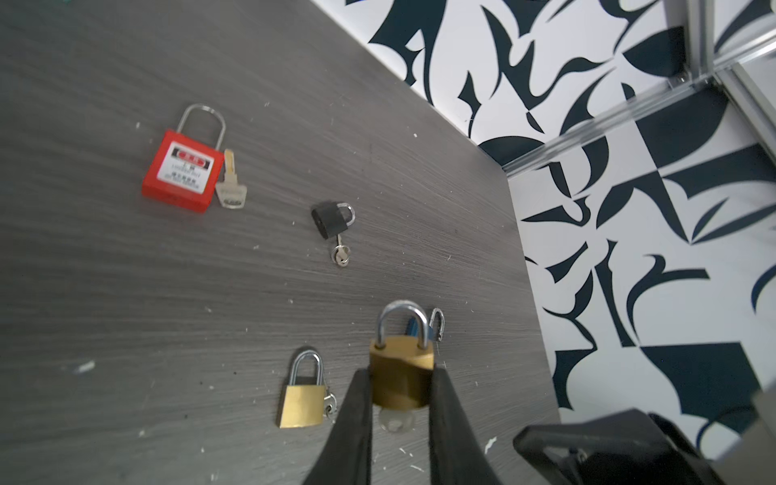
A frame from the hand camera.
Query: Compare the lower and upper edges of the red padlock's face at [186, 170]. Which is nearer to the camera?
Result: Lower
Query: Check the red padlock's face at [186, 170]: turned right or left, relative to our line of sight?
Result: Right
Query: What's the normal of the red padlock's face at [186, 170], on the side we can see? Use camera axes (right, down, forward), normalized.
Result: [0.67, -0.28, -0.68]
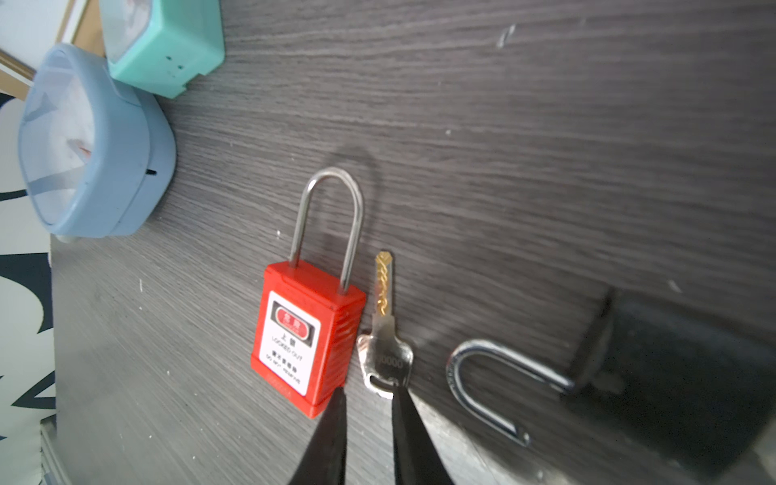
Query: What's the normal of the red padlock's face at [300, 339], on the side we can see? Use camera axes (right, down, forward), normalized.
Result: [-0.44, 0.07, -0.89]
